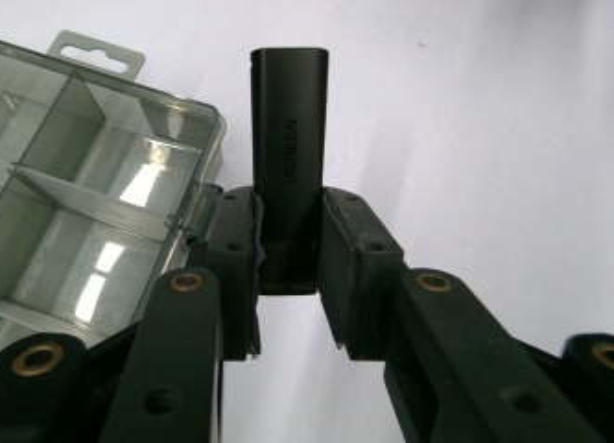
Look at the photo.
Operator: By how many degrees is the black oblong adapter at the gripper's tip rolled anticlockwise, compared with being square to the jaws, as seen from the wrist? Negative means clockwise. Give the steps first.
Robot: Ends: lower (293,294); upper (286,47)
Axis, upper to lower (right, down, forward): x=0.01, y=0.94, z=0.35
Fingers: x=-0.11, y=-0.32, z=0.94
Result: 3
